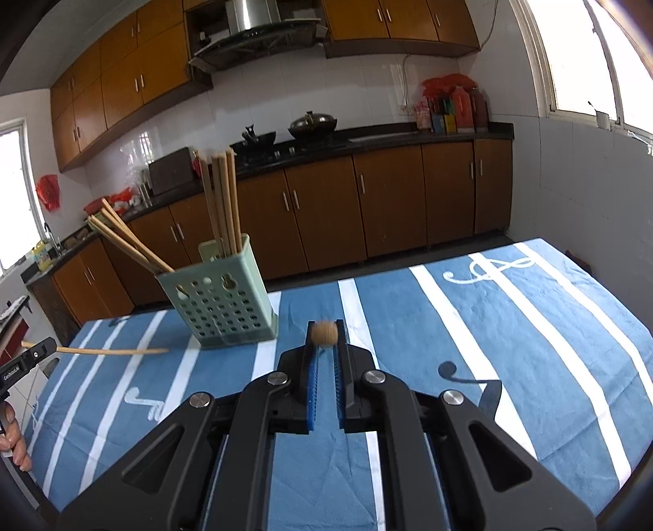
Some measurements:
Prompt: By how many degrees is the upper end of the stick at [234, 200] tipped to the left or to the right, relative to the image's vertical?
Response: Left by 5°

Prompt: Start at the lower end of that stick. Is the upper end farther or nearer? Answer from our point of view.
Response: Nearer

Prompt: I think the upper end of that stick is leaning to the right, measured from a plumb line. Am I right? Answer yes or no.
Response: Yes

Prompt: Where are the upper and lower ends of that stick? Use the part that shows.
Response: [230, 147] and [240, 252]

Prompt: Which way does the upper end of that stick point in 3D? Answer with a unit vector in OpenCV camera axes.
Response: x=0.16, y=-0.64, z=-0.75

